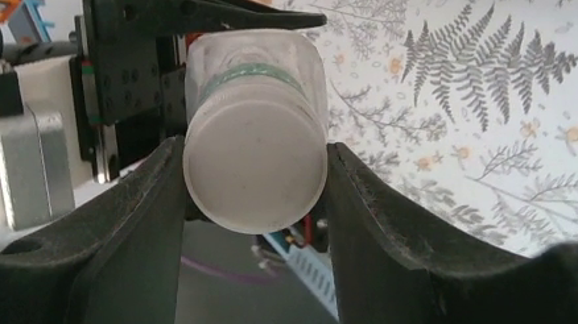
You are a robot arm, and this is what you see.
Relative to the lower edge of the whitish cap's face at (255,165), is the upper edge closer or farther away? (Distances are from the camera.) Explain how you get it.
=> Normal (right, down, forward): (0.03, 0.35, -0.94)
Result: closer
